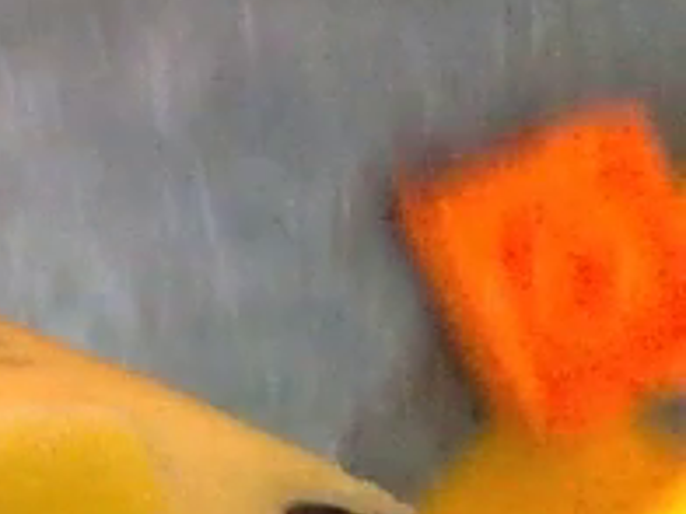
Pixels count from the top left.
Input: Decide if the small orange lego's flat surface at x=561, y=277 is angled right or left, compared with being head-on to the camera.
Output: Right.
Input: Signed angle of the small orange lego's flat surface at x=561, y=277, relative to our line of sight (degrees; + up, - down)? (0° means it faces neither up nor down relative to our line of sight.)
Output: -4
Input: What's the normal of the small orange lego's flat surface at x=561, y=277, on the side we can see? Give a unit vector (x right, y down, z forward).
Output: x=0.47, y=0.07, z=-0.88
